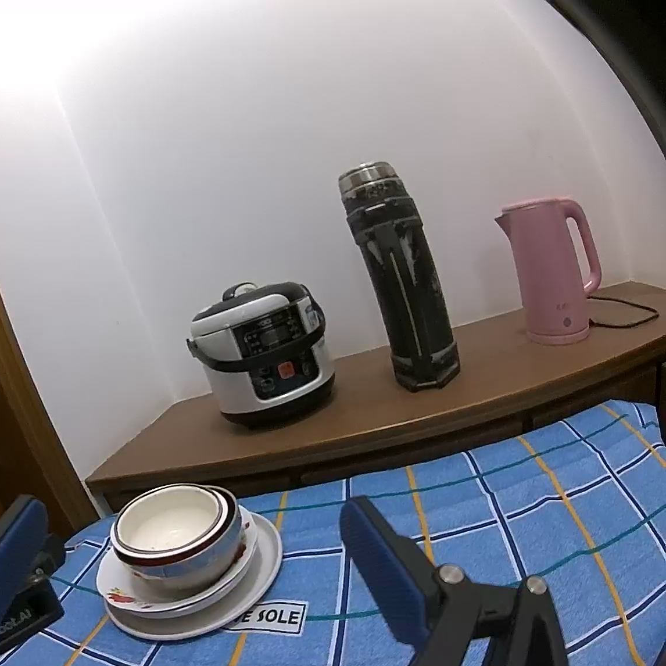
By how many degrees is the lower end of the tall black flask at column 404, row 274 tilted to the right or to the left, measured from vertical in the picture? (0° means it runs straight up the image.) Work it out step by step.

Ends: lower column 431, row 390; upper column 361, row 163
Result: 17 degrees to the right

